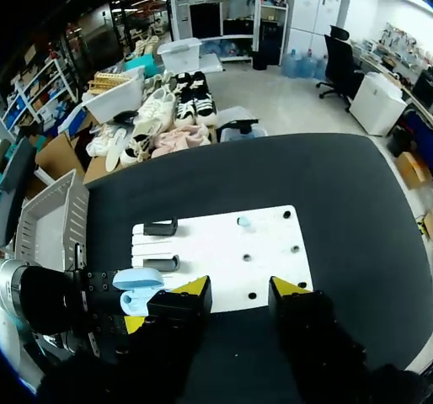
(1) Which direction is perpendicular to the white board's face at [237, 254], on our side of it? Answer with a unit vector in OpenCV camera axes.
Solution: x=-0.10, y=-0.45, z=-0.89
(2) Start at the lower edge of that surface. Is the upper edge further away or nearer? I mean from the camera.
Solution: further away
